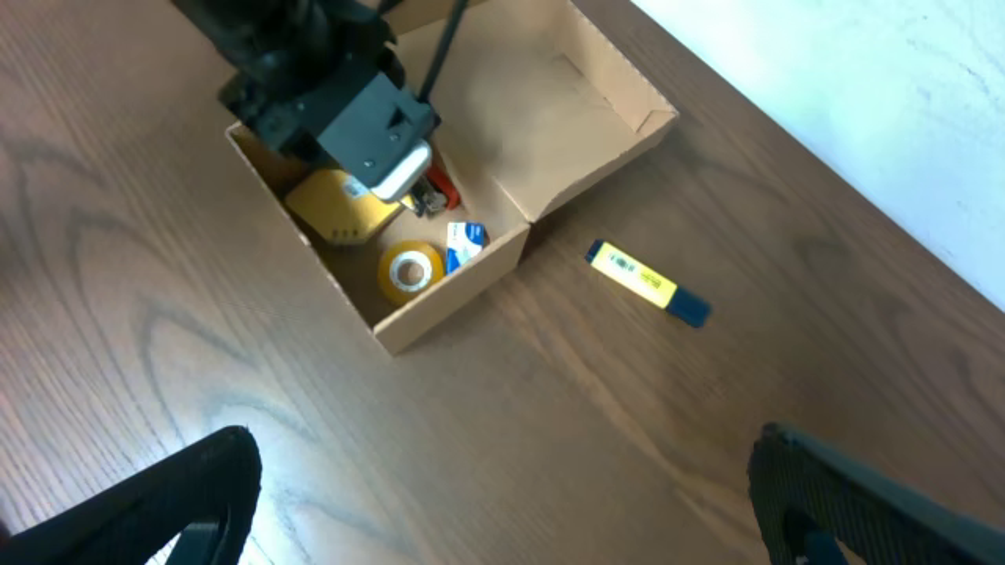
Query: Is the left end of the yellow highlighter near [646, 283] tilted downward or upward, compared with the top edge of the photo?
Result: Up
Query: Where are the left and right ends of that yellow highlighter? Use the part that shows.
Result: [589, 249] and [707, 318]
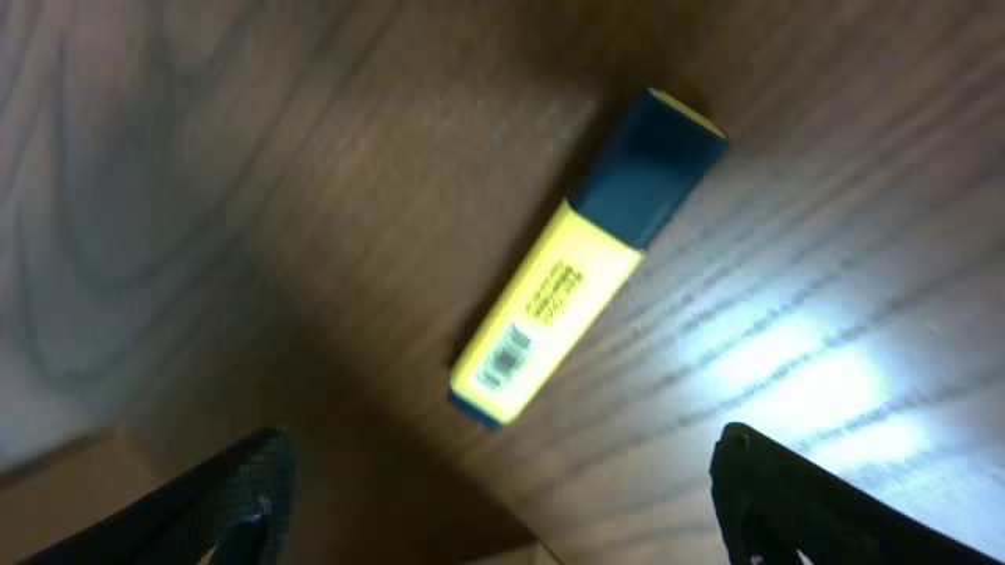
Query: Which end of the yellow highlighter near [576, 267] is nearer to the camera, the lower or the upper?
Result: Upper
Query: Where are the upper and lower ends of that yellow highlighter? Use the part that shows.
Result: [689, 108] and [470, 414]
